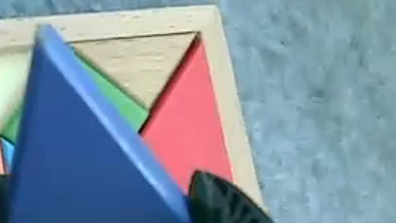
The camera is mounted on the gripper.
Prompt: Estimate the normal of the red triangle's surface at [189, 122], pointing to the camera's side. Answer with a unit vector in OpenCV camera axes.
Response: (0.49, -0.20, -0.85)

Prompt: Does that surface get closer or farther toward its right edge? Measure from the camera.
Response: Farther.

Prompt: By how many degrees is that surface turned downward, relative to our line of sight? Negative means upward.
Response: -12

